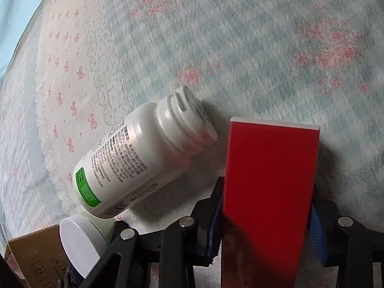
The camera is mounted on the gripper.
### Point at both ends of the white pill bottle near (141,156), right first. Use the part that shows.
(204,109) and (83,206)

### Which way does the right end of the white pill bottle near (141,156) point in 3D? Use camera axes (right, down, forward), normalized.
(0.80, -0.56, -0.20)

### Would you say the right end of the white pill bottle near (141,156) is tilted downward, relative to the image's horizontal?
No.

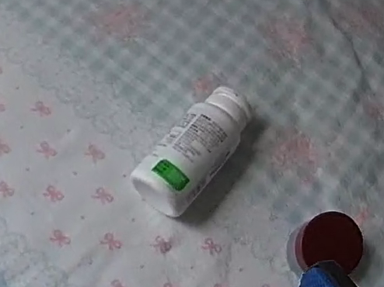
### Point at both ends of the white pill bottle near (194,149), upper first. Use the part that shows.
(238,93) and (149,204)

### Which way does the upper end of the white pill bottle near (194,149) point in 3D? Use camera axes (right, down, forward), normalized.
(0.58, -0.71, 0.41)

